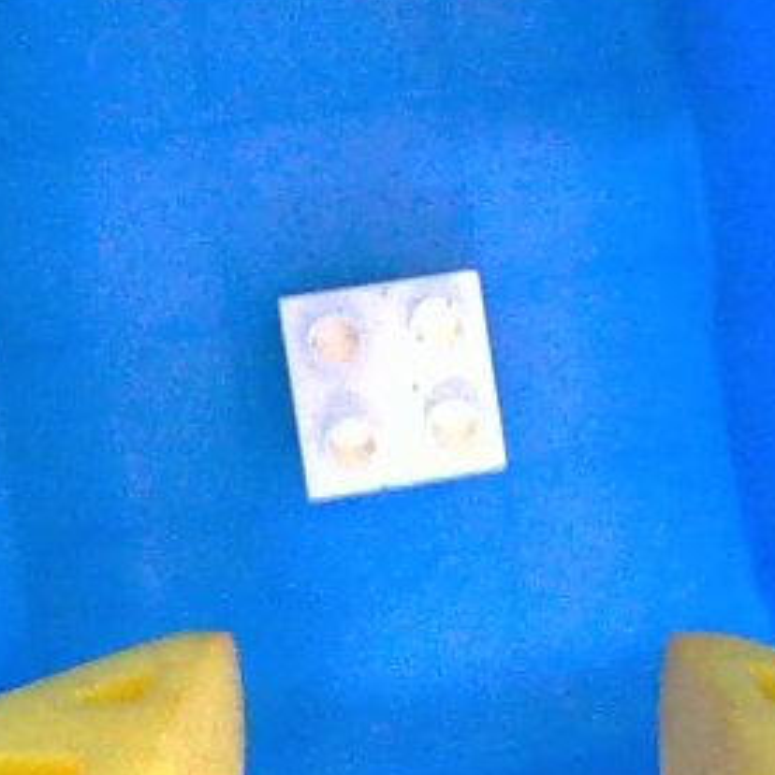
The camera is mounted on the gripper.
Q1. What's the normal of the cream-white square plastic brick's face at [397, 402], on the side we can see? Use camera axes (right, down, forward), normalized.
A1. x=0.03, y=0.17, z=-0.98

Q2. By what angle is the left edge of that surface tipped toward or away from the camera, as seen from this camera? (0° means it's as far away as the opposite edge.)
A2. Toward the camera by 2°

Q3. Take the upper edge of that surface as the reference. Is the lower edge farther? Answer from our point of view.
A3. Yes

